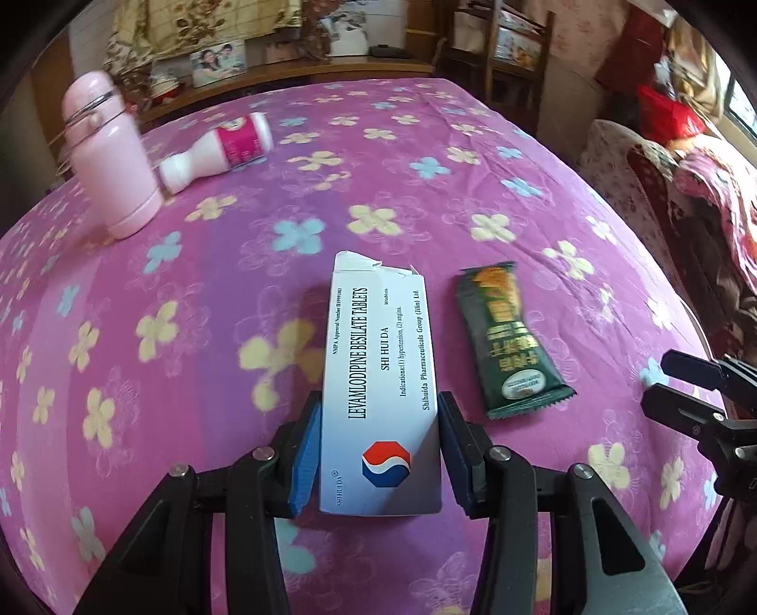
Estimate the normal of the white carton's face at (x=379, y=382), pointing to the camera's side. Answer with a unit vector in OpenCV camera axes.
(0.06, -0.54, -0.84)
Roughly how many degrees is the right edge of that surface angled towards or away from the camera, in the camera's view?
4 degrees away
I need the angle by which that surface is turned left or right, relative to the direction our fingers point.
3 degrees right
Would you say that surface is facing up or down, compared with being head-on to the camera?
up
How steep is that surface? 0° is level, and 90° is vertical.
1 degree
